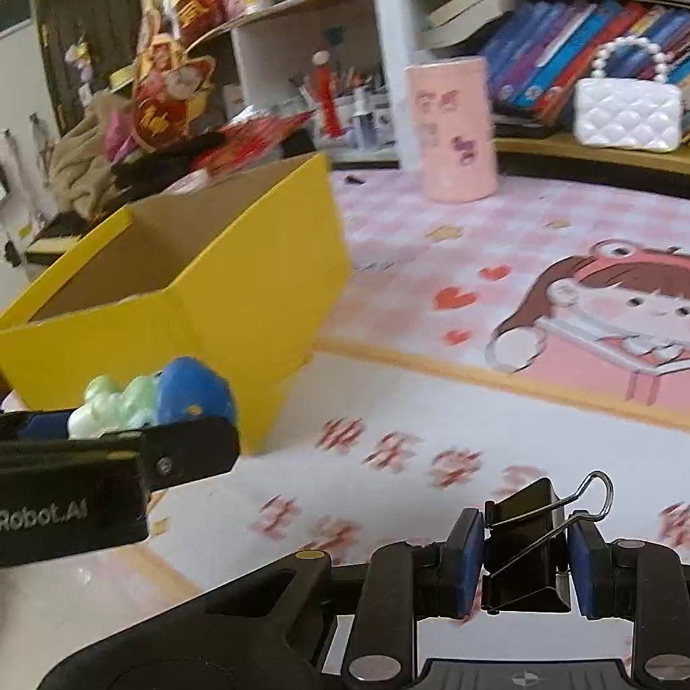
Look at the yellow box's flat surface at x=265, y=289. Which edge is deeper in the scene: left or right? Right.
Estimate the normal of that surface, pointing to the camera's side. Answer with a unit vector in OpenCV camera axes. (0.92, -0.03, -0.40)
